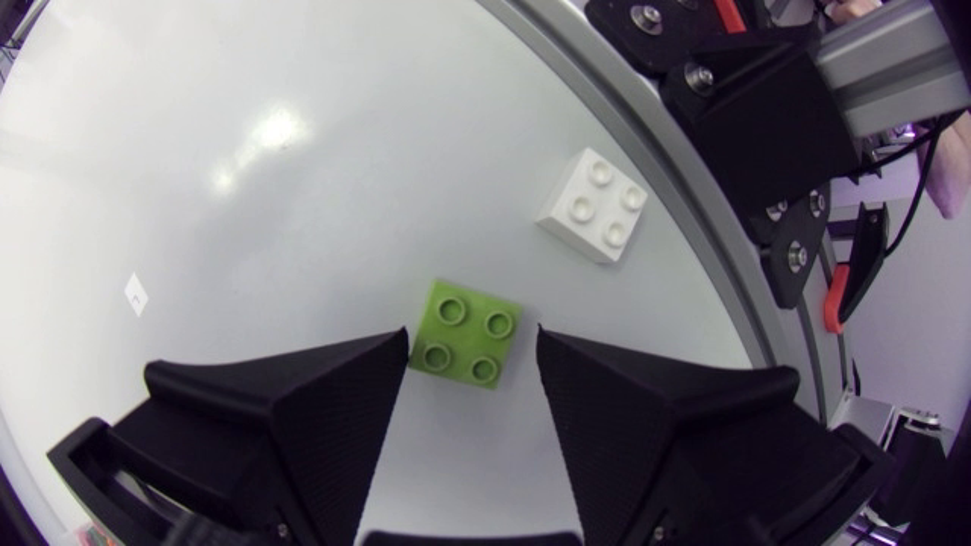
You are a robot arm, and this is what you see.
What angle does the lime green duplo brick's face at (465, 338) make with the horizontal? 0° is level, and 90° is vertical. 3 degrees
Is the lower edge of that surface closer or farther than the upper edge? farther
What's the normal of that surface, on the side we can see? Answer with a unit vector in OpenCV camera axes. x=0.13, y=0.08, z=-0.99
